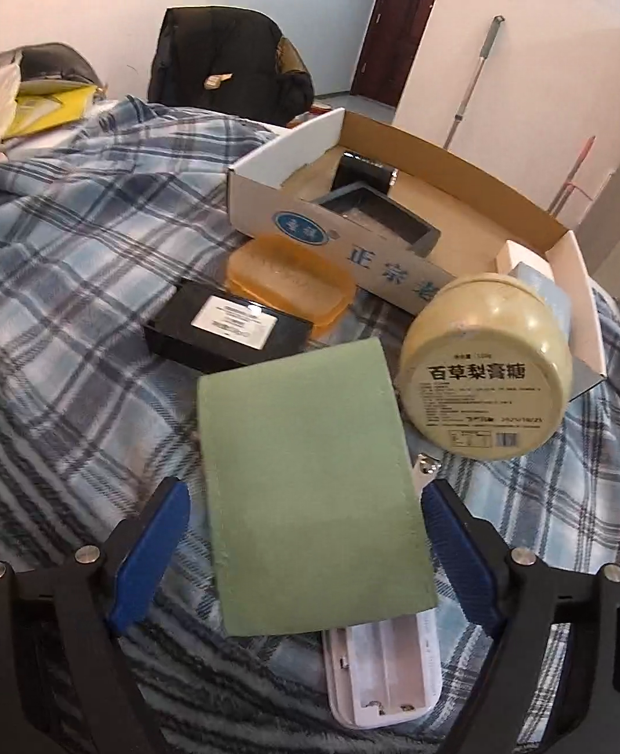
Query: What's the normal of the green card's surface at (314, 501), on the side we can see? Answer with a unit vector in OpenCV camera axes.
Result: (-0.15, -0.45, -0.88)
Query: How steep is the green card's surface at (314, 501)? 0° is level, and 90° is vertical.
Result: 21 degrees
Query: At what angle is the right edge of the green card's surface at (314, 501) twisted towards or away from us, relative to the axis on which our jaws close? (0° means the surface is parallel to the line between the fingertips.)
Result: 10 degrees towards us
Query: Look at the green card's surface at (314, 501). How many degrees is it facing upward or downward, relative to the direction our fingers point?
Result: 40 degrees upward
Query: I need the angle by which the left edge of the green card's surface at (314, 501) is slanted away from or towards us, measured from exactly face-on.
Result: 8 degrees away from us
